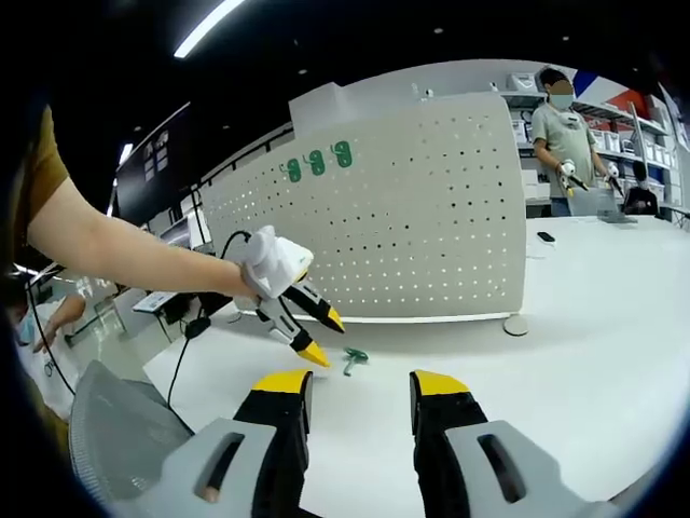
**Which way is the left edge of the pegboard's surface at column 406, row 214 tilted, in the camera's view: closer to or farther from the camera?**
Farther from the camera

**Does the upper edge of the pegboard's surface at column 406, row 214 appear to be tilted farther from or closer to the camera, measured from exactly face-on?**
Closer to the camera

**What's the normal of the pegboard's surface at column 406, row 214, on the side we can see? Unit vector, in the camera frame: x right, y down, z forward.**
[-0.40, 0.35, -0.85]

